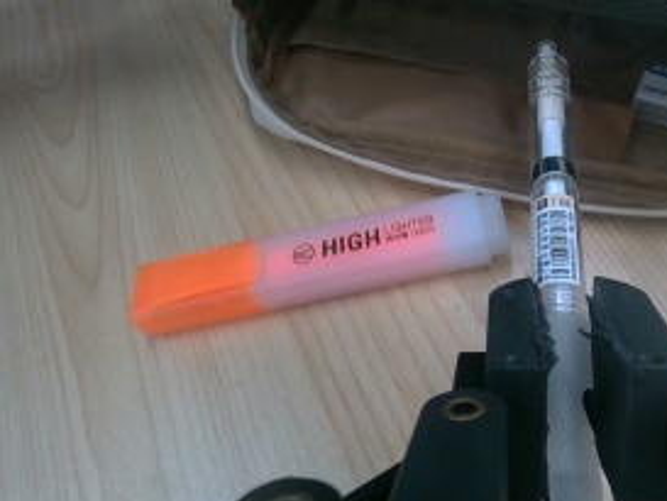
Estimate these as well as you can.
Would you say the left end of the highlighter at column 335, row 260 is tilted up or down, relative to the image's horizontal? Down.
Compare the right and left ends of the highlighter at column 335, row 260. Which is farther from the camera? Left.
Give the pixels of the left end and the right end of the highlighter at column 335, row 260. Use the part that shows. column 129, row 308 and column 505, row 220
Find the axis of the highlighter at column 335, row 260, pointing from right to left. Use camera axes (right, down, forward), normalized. (-0.92, 0.24, 0.30)
